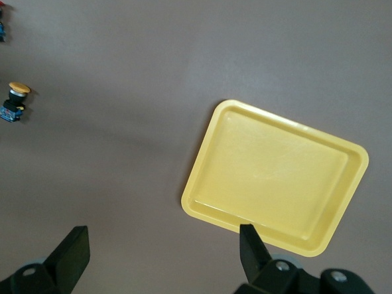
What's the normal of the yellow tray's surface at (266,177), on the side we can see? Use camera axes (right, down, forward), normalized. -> x=0.00, y=0.20, z=-0.98
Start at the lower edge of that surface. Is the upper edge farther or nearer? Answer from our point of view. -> Nearer.
